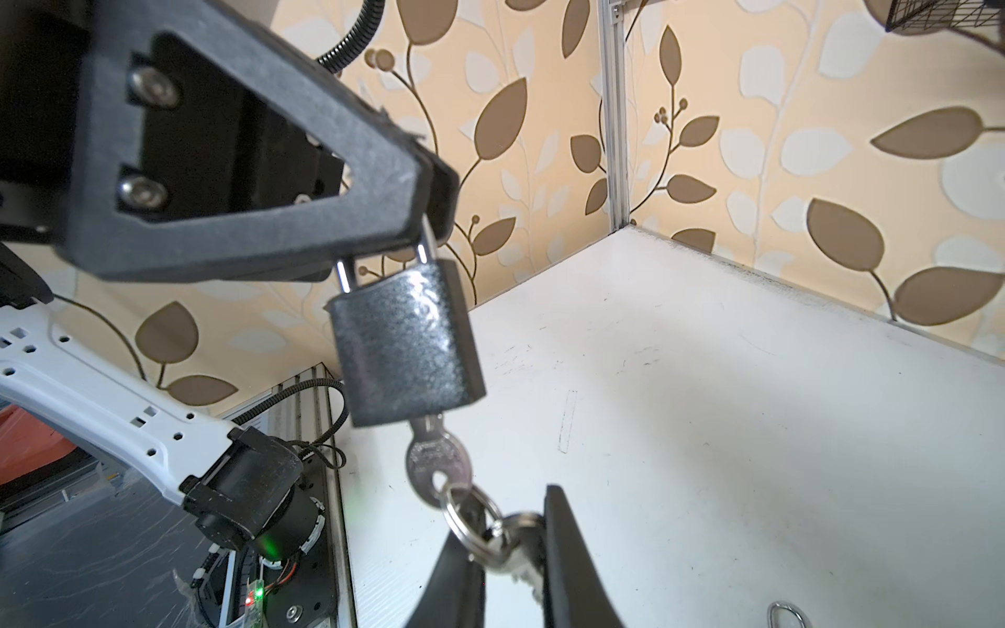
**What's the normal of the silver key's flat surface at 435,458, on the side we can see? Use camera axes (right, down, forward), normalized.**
[-0.15, 0.12, -0.98]

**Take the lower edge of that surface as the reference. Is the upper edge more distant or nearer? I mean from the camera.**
nearer

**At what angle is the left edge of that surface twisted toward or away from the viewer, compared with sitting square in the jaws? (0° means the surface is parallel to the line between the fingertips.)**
7° away

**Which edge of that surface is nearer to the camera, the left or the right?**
right

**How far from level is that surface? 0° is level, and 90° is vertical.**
59°

